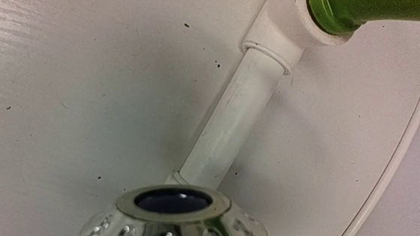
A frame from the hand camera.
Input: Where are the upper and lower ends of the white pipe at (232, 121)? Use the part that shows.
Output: (269, 56) and (194, 185)
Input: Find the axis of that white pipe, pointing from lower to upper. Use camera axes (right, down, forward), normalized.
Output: x=0.49, y=-0.87, z=-0.05
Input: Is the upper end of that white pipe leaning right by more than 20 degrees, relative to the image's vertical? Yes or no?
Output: Yes.
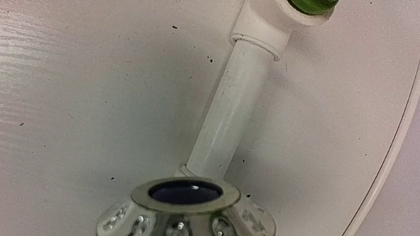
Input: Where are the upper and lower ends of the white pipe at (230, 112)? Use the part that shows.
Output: (257, 45) and (203, 178)
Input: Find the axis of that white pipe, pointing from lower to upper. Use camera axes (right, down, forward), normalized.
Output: x=0.36, y=-0.93, z=-0.11
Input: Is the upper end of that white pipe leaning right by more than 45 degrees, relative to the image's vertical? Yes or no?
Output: No.
